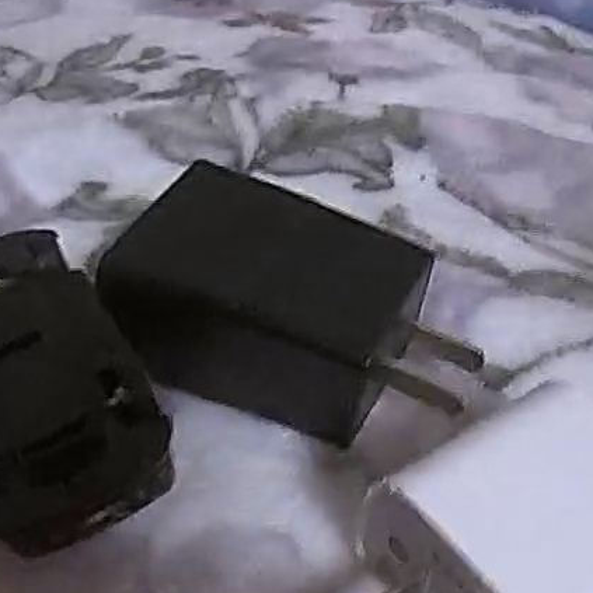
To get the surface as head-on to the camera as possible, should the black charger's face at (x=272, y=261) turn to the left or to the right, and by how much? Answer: turn it 9° left
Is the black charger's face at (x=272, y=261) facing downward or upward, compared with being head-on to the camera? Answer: up
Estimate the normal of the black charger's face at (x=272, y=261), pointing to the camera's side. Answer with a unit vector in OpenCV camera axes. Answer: x=0.13, y=-0.70, z=-0.71
